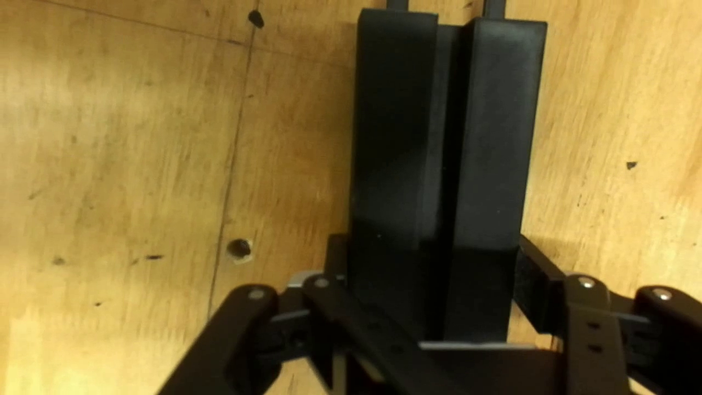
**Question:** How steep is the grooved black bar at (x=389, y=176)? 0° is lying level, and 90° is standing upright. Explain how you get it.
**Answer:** Ends: lower (x=383, y=336); upper (x=396, y=8)
Axis, upper to lower (right, down, forward): x=-0.02, y=0.98, z=0.21
Up: x=0.06, y=0.14, z=-0.99
Result: 4 degrees

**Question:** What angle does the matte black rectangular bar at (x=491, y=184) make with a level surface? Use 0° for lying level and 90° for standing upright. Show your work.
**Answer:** Ends: upper (x=506, y=16); lower (x=477, y=345)
Axis, lower to upper (right, down, forward): x=0.01, y=-0.98, z=-0.21
Up: x=0.06, y=0.14, z=-0.99
Result: 4 degrees

